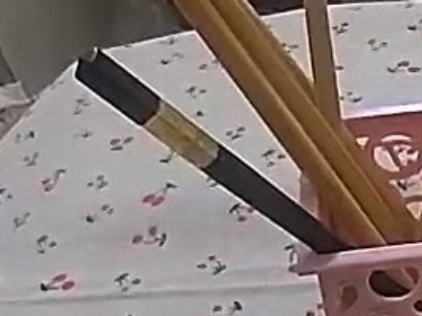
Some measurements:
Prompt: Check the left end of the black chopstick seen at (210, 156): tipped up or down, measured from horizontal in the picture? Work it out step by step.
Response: Ends: left (79, 57); right (342, 256)
Result: up

